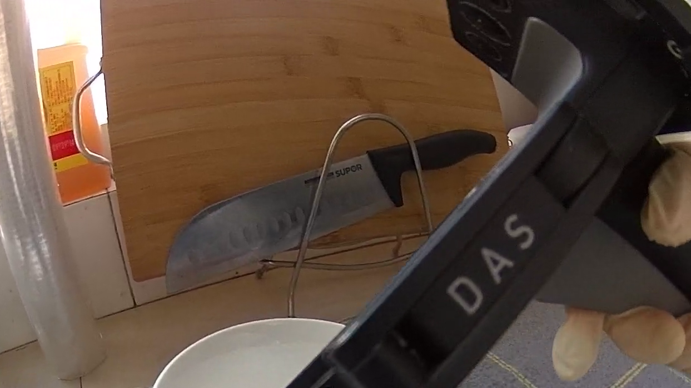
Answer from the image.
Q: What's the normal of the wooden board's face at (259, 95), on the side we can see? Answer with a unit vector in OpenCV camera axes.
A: [0.42, -0.18, -0.89]
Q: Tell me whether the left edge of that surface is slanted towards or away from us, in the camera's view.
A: towards
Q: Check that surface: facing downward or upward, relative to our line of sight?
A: up
